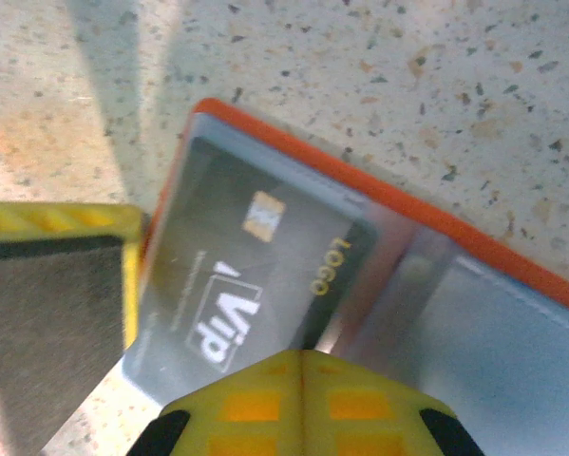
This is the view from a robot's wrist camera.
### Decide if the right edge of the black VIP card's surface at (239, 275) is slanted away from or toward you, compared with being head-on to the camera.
Toward me.

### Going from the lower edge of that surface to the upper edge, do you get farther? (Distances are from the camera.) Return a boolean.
False

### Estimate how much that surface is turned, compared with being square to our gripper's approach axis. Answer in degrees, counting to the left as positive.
23

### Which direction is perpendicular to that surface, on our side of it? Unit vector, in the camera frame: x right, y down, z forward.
(-0.41, 0.13, -0.90)

